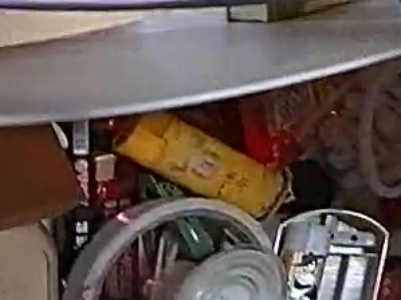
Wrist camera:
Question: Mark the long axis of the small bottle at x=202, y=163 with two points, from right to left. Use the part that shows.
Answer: x=278, y=200 and x=128, y=124

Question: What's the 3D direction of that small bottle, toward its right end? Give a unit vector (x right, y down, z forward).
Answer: (0.71, 0.43, 0.55)

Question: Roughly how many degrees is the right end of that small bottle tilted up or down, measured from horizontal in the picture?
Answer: Down by 27°.

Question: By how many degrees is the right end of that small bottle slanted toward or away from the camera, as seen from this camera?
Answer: Away from the camera by 35°.

